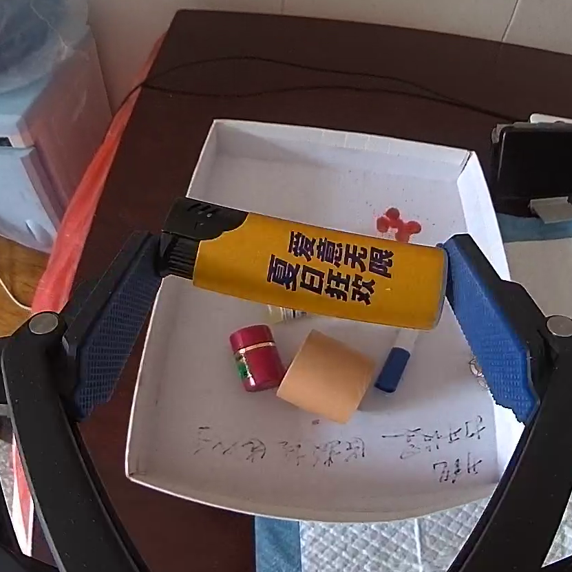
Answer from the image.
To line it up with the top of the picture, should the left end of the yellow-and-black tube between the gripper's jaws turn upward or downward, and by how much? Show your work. Ends: left (162, 234); right (444, 296)
Result: turn it 12 degrees down
